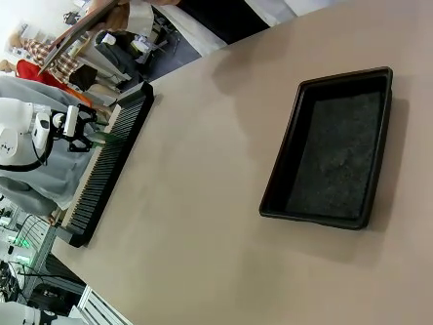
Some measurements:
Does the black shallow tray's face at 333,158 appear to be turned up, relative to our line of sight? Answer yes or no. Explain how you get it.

Normal (right, down, forward): x=-0.71, y=-0.48, z=-0.52
Result: Yes.

